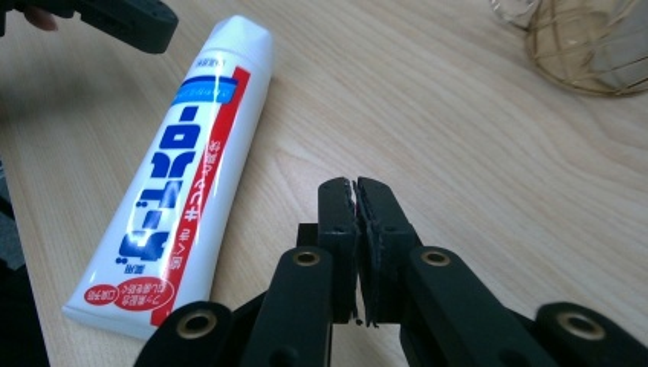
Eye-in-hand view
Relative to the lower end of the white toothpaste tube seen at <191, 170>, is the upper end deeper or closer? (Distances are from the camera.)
deeper
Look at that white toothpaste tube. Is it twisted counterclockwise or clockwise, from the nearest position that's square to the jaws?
clockwise
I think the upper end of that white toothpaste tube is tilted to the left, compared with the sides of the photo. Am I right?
no
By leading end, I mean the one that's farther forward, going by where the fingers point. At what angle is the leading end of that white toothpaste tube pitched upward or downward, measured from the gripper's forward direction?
54 degrees upward
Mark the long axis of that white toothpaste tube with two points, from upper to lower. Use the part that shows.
<253, 22> and <124, 334>
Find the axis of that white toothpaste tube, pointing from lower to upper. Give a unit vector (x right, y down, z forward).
(0.25, -0.92, 0.31)
